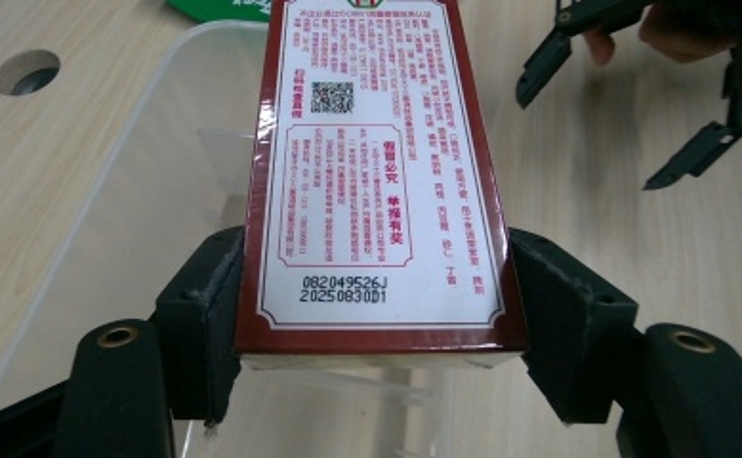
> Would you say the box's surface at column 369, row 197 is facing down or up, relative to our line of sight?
up
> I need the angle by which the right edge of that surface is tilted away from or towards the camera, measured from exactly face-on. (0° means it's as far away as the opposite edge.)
away from the camera by 5°
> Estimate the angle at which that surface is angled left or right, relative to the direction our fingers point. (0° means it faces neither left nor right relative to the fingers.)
right by 1°
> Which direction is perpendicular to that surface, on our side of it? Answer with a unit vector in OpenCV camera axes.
(0.08, -0.44, -0.90)
